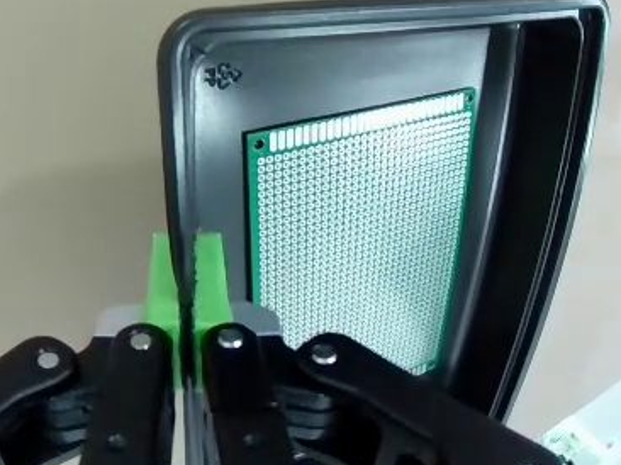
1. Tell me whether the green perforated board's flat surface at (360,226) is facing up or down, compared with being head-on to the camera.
down
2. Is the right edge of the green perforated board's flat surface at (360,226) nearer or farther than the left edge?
farther
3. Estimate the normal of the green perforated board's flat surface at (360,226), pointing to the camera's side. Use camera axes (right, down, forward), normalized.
[0.44, 0.47, -0.77]
